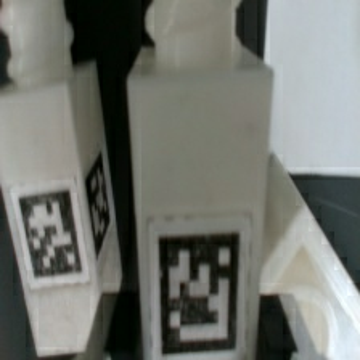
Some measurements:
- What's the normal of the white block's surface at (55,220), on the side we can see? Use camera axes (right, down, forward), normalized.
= x=-0.02, y=0.36, z=-0.93
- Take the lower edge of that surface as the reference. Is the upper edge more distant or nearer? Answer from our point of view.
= Nearer.
